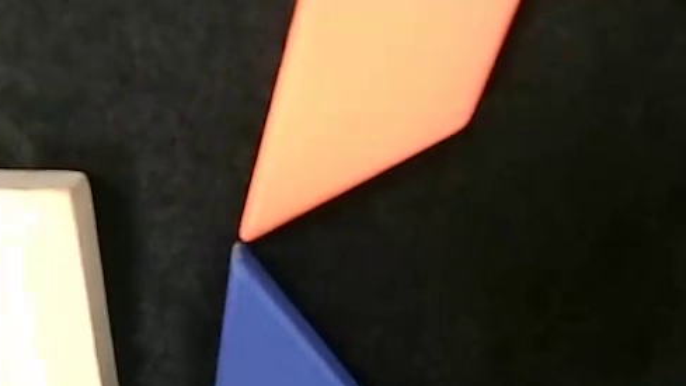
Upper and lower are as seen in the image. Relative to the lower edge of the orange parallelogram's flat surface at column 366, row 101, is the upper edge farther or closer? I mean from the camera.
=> closer
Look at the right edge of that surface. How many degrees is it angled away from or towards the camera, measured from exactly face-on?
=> 7° away
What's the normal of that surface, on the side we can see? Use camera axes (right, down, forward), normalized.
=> (0.09, 0.34, -0.93)
